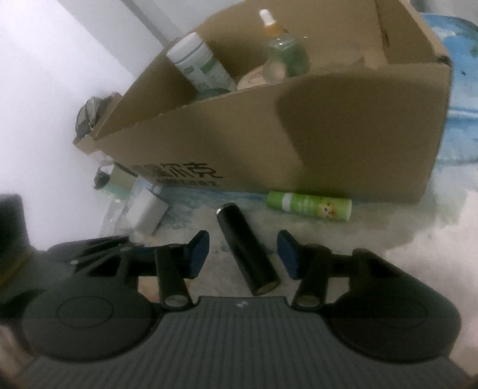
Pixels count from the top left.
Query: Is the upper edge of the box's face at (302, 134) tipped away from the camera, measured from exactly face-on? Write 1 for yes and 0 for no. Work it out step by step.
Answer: Normal (right, down, forward): x=-0.31, y=0.90, z=-0.31
Result: 0
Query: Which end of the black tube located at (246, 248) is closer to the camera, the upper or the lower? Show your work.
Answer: Ends: upper (222, 205); lower (270, 291)
Axis, lower to upper (right, down, forward): x=-0.39, y=-0.61, z=0.69
Result: lower
